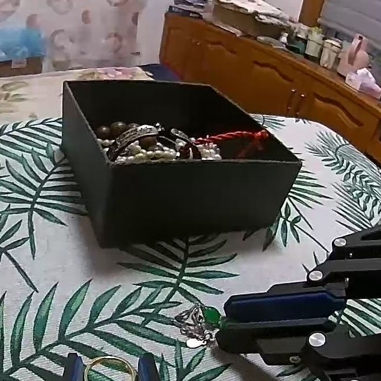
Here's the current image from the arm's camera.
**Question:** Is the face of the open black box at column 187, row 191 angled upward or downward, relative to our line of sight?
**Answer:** Down.

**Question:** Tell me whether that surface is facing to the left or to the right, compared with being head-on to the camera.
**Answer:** Right.

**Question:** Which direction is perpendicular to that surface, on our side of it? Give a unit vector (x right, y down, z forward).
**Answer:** (0.41, 0.61, -0.68)

